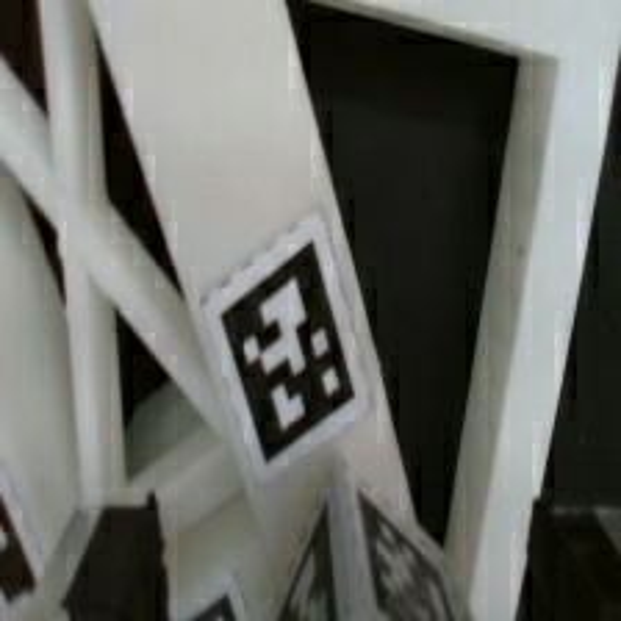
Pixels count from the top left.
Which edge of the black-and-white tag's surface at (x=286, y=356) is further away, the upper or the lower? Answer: lower
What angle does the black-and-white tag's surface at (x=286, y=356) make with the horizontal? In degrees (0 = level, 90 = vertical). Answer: 2 deg
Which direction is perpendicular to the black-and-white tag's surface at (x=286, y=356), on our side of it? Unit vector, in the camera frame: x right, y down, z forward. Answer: x=-0.02, y=0.29, z=-0.96
